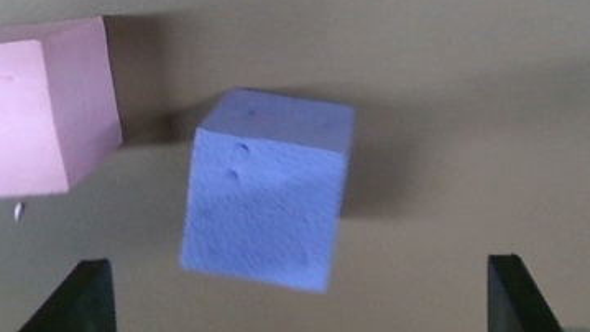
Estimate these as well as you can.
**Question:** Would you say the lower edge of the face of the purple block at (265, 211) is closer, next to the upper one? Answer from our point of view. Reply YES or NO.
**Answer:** NO

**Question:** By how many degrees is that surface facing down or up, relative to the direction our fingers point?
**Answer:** 3 degrees down

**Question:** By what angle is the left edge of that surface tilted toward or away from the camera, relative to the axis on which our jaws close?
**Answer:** 1 degree away from the camera

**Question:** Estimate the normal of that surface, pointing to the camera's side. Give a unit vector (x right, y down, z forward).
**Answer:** (-0.09, 0.37, -0.93)

